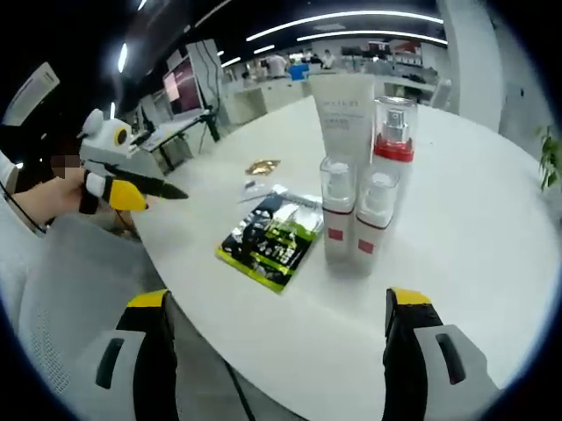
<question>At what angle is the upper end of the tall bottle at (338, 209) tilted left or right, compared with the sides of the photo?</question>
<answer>0 deg</answer>
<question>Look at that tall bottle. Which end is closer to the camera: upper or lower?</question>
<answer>Upper</answer>
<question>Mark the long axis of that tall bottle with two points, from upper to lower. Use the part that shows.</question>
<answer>(337, 157) and (337, 262)</answer>
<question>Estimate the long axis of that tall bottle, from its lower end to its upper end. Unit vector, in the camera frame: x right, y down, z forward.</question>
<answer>(-0.18, -0.80, -0.57)</answer>
